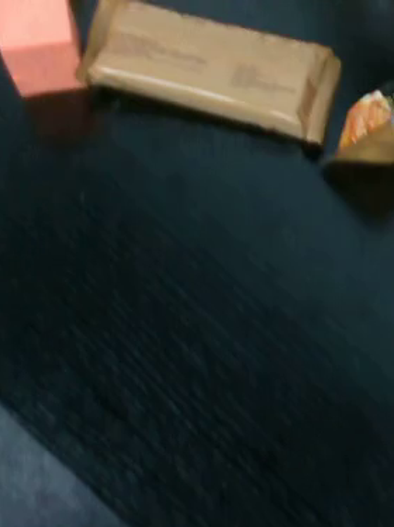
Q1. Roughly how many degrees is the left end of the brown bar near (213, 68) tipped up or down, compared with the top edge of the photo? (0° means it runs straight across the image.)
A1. up by 13 degrees

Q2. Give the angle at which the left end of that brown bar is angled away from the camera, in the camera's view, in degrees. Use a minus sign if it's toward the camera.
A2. 14

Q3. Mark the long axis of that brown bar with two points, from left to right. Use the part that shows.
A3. (80, 37) and (336, 97)

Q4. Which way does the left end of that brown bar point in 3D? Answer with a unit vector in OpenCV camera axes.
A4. [-0.96, -0.20, 0.21]

